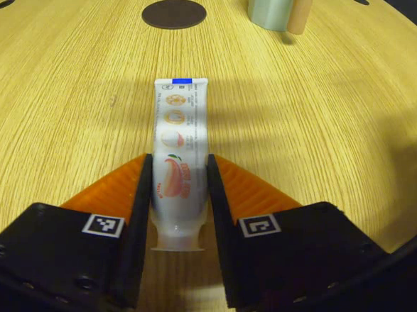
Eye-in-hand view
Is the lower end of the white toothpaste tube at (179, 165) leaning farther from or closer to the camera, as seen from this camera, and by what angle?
13 degrees closer to the camera
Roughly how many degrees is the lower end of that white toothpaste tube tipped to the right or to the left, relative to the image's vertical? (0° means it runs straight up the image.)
1 degree to the left
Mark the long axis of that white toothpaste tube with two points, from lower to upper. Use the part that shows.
(177, 250) and (181, 78)
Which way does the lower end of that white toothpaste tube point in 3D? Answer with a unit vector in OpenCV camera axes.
[0.04, 0.97, -0.23]
